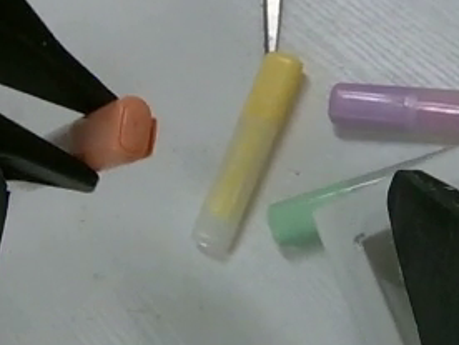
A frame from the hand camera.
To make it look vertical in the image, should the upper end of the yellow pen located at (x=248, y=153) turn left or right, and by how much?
turn it 23 deg left
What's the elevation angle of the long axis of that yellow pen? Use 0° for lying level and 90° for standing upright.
5 deg
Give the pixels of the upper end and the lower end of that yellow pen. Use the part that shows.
(x=290, y=54) and (x=205, y=253)
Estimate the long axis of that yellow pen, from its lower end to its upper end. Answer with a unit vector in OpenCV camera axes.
x=0.40, y=-0.92, z=-0.02
